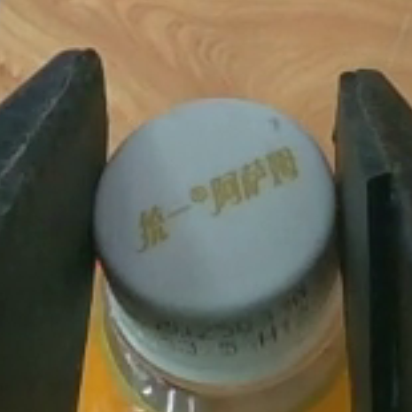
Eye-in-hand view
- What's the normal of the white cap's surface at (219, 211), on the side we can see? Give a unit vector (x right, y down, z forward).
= (-0.06, -0.37, -0.93)
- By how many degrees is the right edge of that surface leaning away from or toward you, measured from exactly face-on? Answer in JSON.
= {"direction": "toward", "degrees": 3}
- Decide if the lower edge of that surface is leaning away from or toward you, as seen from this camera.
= Toward
